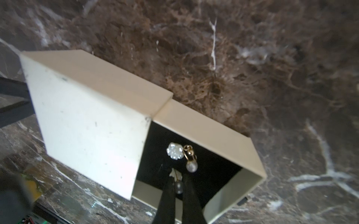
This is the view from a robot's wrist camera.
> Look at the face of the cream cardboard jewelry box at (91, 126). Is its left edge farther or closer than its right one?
Farther
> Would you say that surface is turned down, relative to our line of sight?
Yes
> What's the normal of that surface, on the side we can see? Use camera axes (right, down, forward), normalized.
x=-0.25, y=0.42, z=-0.87
